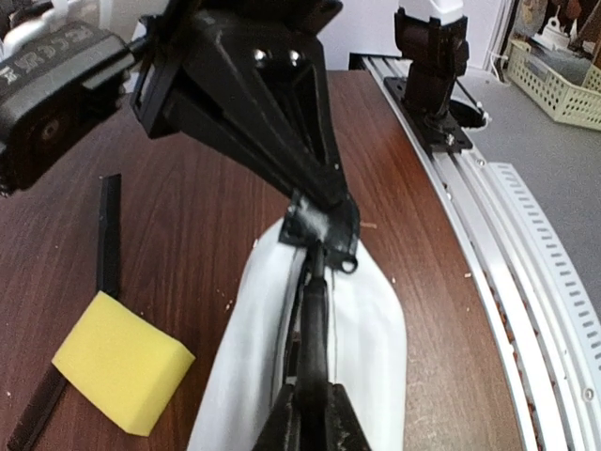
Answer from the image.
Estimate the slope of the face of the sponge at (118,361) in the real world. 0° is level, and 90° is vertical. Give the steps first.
Normal (right, down, forward): [0.00, -0.64, -0.77]
Up: [-0.02, -0.64, -0.77]
Result: 1 deg.
